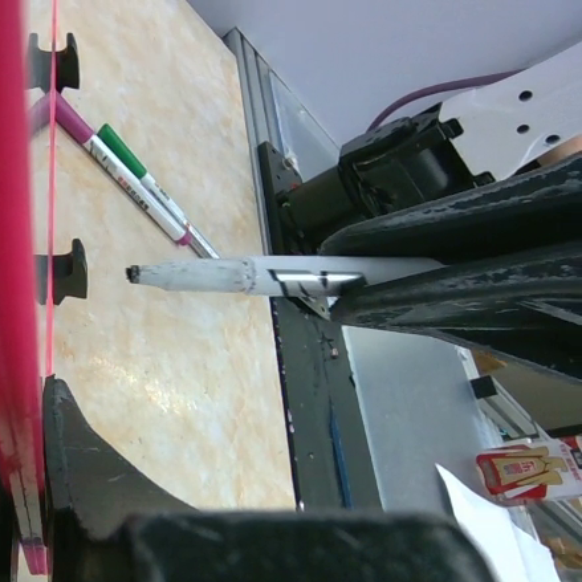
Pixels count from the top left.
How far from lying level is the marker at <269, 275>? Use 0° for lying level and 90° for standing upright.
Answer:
49 deg
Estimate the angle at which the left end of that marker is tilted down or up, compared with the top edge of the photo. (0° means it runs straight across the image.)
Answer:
down by 1 deg
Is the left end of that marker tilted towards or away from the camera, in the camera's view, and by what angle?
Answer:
towards the camera by 14 deg
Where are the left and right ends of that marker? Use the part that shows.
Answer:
<126, 279> and <441, 272>
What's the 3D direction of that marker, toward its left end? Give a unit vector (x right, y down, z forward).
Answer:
x=-0.97, y=0.01, z=-0.26
